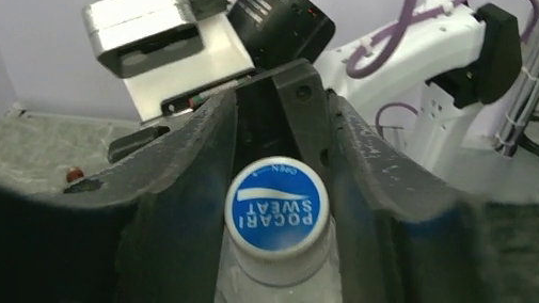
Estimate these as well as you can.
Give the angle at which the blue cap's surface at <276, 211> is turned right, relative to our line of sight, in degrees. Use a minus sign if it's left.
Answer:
-1
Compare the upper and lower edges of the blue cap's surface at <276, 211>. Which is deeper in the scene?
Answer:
the upper edge
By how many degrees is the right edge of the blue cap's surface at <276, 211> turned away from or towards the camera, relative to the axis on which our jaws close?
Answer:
2° away from the camera
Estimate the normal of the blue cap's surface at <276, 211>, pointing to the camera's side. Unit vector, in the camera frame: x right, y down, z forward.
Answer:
[-0.03, -0.37, -0.93]
